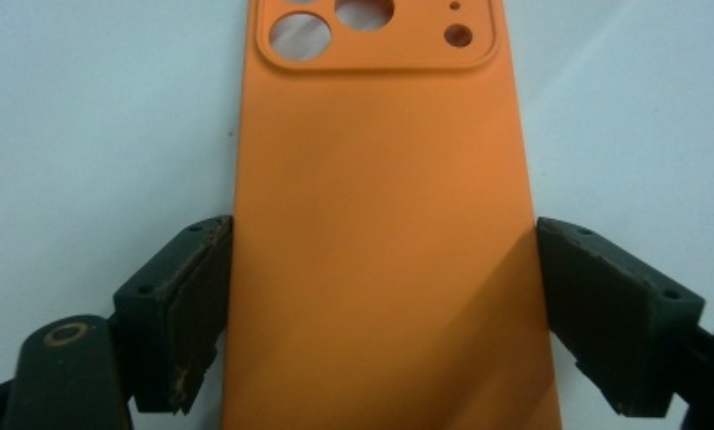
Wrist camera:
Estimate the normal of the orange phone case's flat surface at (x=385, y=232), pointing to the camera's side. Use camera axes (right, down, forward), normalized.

[0.04, -0.24, -0.97]

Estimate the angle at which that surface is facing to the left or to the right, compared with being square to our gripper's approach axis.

right by 1°

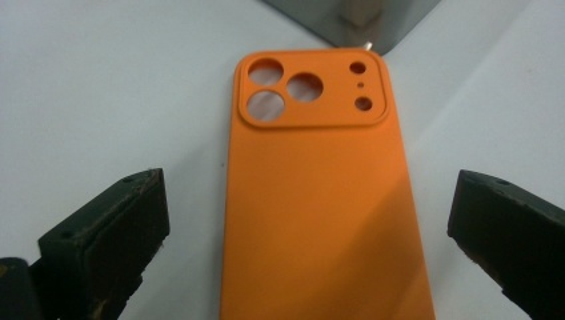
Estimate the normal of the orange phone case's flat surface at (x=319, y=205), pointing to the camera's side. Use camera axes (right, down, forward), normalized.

[-0.02, -0.35, -0.94]

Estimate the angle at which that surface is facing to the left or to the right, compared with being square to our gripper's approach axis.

left by 1°

